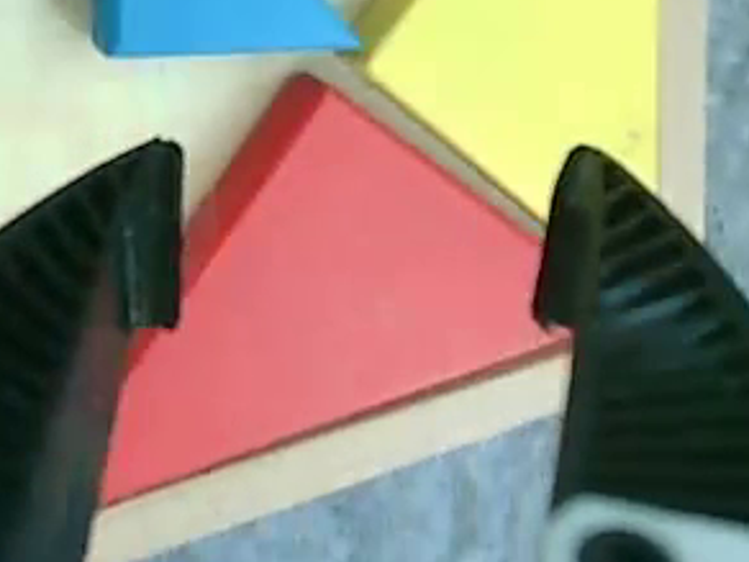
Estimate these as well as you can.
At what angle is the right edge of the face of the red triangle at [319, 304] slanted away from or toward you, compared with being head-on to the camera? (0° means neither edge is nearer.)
31° away from me.
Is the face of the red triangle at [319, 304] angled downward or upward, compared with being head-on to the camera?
Downward.
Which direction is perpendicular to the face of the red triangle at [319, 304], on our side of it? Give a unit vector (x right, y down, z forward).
x=0.50, y=0.42, z=-0.76
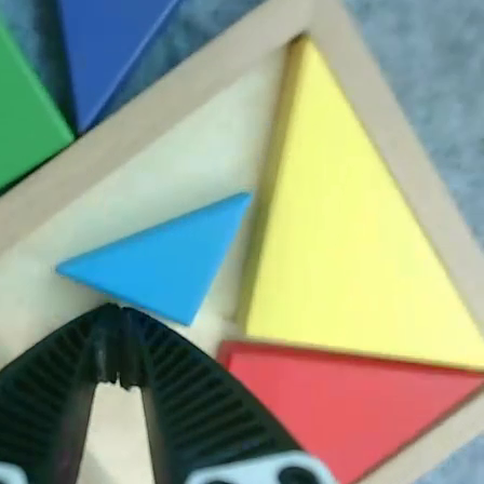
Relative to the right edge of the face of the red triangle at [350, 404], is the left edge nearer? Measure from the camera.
Yes.
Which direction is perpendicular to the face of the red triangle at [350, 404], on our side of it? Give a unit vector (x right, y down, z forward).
x=0.29, y=0.20, z=-0.94
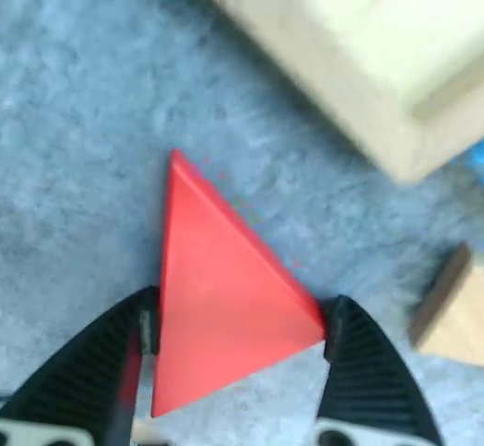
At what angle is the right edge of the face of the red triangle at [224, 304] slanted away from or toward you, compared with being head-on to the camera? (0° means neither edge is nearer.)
0°.
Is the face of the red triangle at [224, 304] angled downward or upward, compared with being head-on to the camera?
Downward.
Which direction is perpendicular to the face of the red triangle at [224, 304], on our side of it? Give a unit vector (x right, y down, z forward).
x=0.03, y=0.50, z=-0.86
